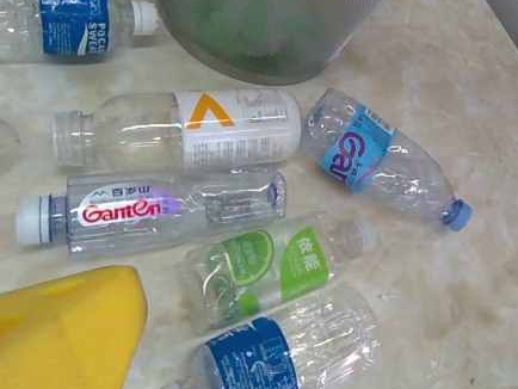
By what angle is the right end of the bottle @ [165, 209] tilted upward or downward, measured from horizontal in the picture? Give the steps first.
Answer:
Ends: right [285, 193]; left [16, 230]
Result: 8 degrees upward
